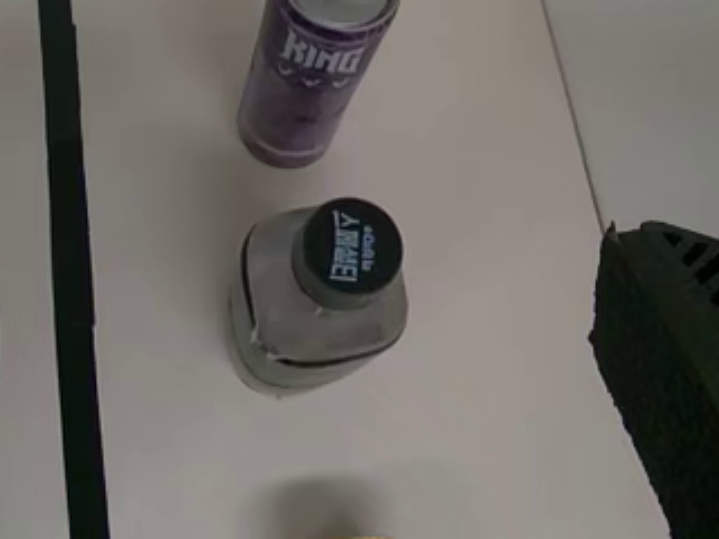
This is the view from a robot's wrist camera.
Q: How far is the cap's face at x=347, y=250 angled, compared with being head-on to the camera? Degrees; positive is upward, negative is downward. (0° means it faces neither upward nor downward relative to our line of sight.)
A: 18
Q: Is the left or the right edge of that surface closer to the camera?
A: the left edge
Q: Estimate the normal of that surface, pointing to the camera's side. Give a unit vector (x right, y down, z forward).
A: [0.21, -0.28, -0.94]
